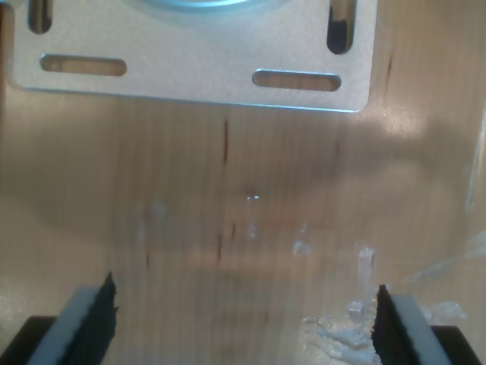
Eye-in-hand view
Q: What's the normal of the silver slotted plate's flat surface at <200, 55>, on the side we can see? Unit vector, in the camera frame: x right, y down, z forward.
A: (-0.05, 0.13, -0.99)
